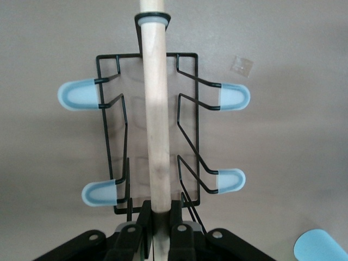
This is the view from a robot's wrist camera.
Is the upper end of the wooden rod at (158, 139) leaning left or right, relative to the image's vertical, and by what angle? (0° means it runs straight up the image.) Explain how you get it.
Ends: upper (154, 22); lower (161, 260)
Result: 2 deg left.
